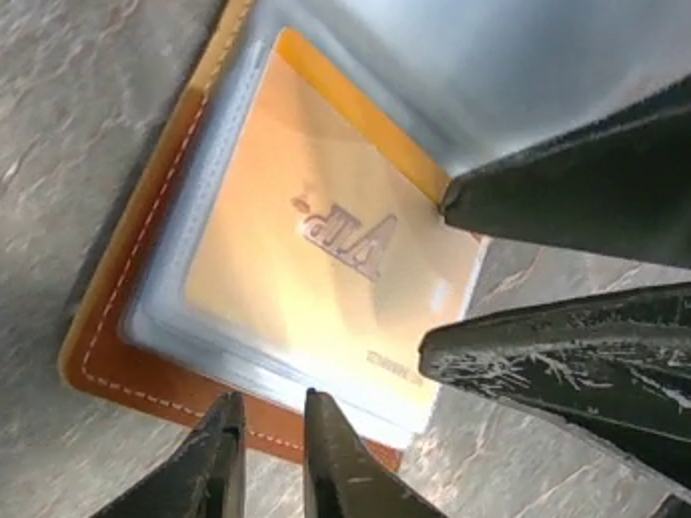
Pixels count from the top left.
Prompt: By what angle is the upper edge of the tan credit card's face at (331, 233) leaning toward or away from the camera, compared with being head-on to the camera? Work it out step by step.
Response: Normal (right, down, forward): (0.71, 0.09, -0.70)
Result: toward by 5 degrees

